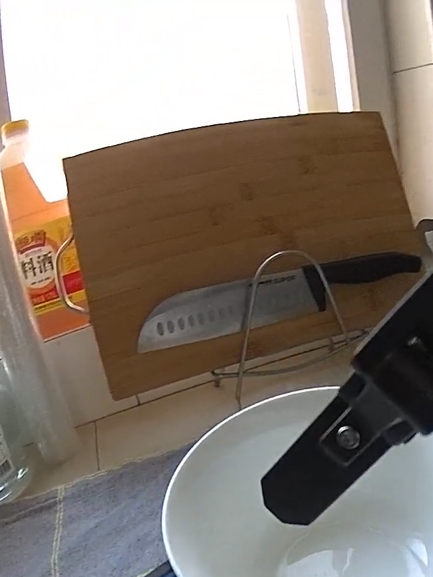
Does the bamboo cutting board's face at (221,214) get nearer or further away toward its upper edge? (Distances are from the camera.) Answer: Further away.
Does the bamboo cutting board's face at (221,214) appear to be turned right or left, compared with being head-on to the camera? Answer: Right.
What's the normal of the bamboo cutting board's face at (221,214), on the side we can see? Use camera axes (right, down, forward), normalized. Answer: (0.14, -0.19, -0.97)
